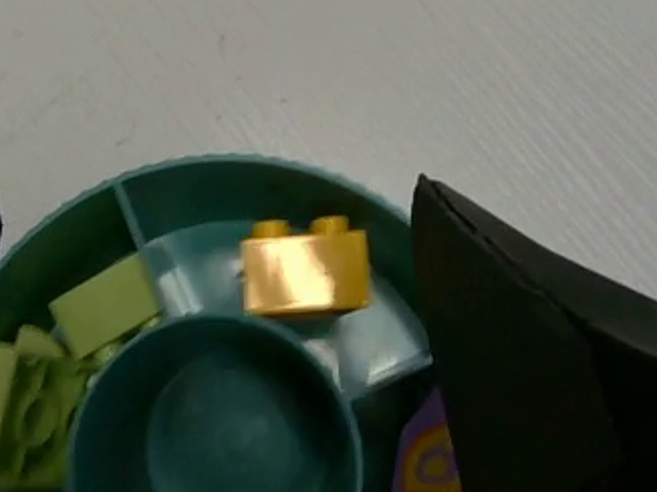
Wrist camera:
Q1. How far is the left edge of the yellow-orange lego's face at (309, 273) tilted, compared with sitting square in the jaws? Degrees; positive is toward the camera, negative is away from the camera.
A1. 0

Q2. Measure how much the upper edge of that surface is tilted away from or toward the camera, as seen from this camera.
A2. 13 degrees away from the camera.

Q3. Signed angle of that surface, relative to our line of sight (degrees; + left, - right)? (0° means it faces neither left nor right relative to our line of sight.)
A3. -5

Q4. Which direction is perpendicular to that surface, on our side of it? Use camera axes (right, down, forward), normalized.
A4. (0.10, -0.26, -0.96)

